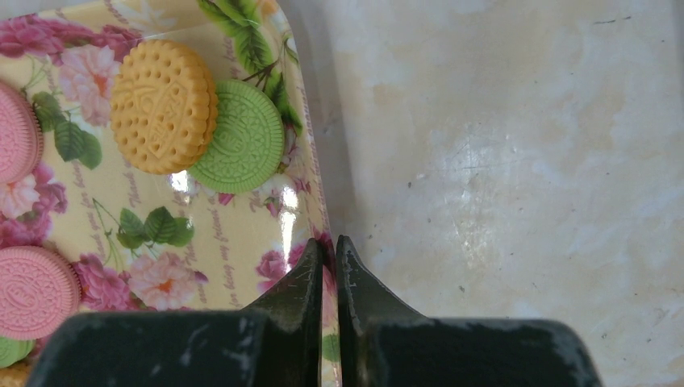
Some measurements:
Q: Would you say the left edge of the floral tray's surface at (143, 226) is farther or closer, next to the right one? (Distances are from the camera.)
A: farther
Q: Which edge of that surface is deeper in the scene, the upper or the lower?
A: lower
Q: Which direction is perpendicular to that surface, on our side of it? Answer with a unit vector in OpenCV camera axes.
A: [-0.07, 0.23, -0.97]
